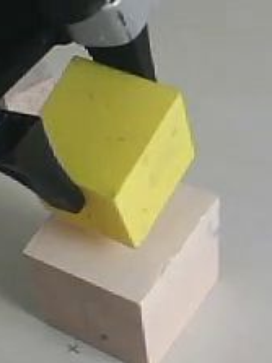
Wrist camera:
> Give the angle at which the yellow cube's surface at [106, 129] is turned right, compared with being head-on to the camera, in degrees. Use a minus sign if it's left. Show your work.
Normal (right, down, forward): (-0.20, -0.35, -0.92)
Result: -15
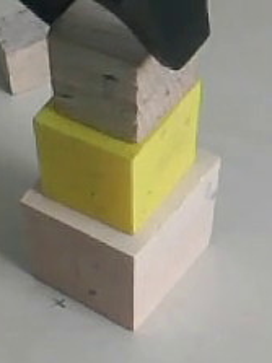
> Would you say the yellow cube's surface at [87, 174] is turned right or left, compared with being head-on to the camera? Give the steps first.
Normal (right, down, forward): (-0.50, 0.66, -0.56)
Result: Left.
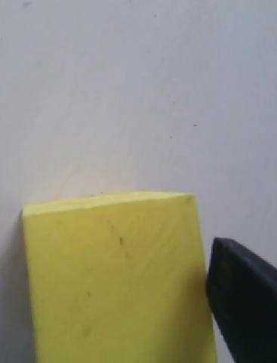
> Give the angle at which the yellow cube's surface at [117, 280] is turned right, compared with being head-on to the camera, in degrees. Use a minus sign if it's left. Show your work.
Normal (right, down, forward): (0.27, -0.04, -0.96)
Result: 12
